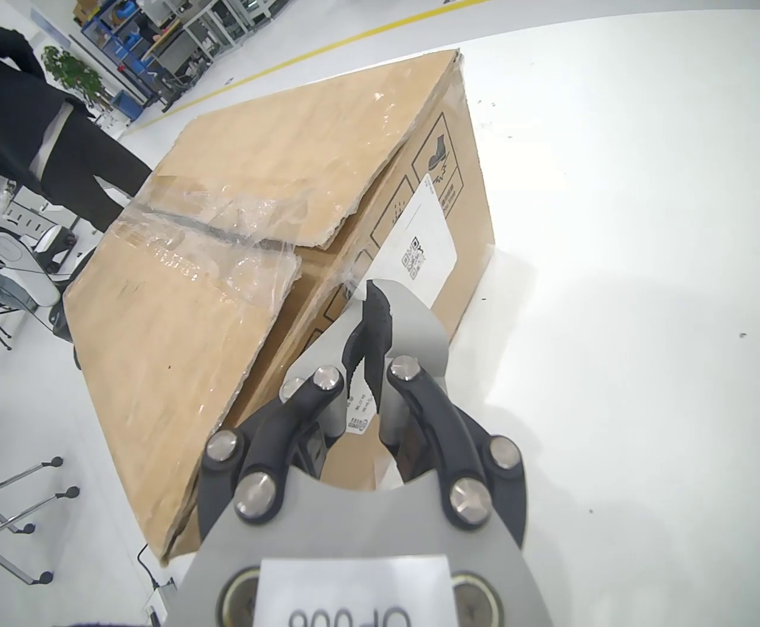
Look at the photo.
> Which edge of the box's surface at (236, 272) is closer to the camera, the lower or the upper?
The lower edge.
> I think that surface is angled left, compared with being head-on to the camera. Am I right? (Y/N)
Y
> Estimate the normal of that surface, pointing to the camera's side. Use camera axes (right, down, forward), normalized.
(-0.42, -0.35, -0.84)
